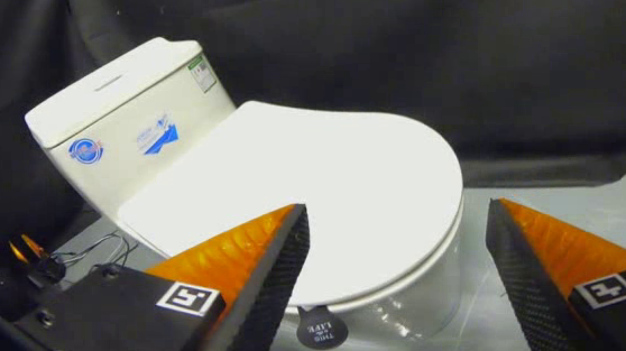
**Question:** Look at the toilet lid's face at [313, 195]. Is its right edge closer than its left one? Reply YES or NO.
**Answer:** YES

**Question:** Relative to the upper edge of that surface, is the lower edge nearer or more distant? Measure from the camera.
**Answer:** nearer

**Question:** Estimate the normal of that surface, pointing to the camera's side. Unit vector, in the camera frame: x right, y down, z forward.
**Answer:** (-0.39, -0.66, -0.64)

